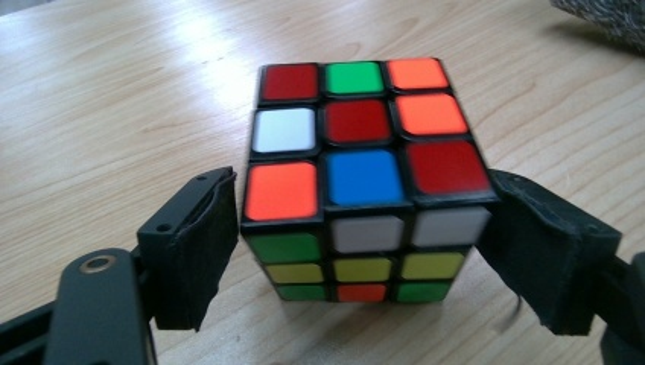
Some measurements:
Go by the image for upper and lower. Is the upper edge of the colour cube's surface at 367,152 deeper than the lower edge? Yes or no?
Yes
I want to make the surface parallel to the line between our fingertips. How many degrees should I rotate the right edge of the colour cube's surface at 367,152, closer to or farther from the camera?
Turn it 5 degrees farther from the camera
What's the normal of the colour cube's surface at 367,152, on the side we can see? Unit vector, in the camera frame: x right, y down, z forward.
[-0.09, -0.56, -0.82]
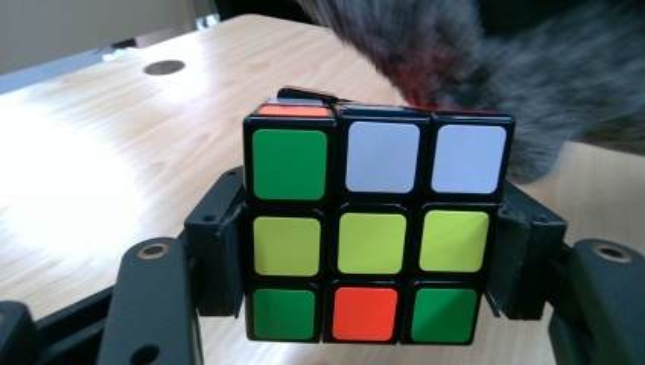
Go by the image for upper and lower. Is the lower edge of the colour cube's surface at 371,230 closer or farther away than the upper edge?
Farther away
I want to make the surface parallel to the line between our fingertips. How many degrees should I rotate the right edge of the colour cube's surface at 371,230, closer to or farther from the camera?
Turn it 2 degrees farther from the camera
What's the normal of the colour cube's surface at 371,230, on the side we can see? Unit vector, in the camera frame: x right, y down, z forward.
[-0.03, 0.23, -0.97]
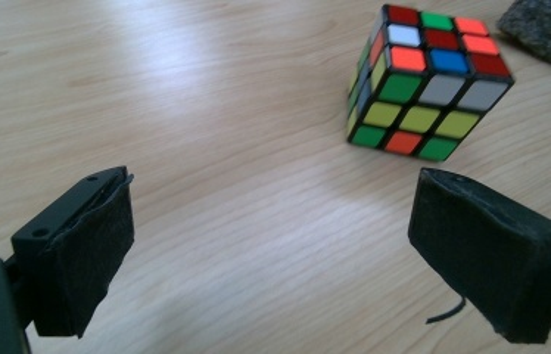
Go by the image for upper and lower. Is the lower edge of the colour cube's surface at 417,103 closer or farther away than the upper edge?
Farther away
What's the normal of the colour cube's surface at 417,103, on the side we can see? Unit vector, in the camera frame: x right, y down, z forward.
[-0.08, 0.77, -0.63]
